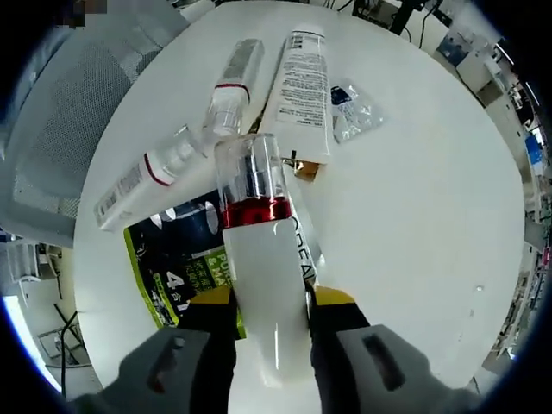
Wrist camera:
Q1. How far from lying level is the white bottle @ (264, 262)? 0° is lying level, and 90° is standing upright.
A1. 3°

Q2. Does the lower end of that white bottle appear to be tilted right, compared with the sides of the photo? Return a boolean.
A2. True

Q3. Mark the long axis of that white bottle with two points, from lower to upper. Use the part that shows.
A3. (293, 383) and (242, 136)

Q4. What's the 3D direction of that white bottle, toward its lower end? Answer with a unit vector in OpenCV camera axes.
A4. [0.19, 0.97, -0.17]

